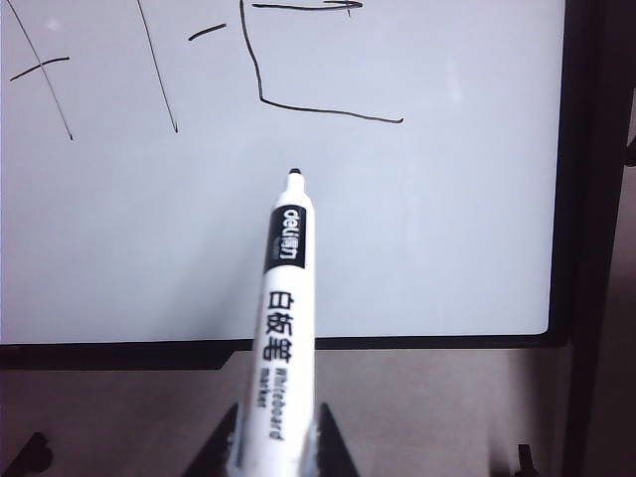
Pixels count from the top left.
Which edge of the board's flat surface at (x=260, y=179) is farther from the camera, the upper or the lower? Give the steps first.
Normal (right, down, forward): [-0.18, 0.56, -0.81]
Result: lower
